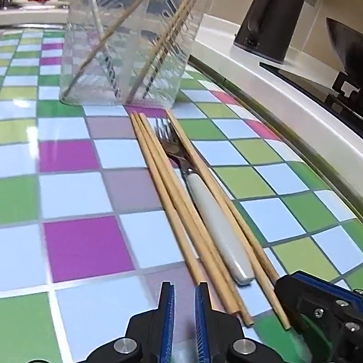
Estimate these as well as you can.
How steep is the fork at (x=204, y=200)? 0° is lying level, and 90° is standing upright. 3 degrees
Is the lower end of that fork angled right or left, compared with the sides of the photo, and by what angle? 30 degrees right
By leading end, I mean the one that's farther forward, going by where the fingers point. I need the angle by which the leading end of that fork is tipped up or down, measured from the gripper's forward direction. 31 degrees up
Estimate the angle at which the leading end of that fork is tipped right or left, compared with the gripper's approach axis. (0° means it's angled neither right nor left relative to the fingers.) 21 degrees left
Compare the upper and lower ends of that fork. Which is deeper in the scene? The upper end
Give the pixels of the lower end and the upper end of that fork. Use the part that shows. (x=250, y=283) and (x=156, y=118)
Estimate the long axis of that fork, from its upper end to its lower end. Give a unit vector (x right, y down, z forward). [0.31, 0.60, -0.74]
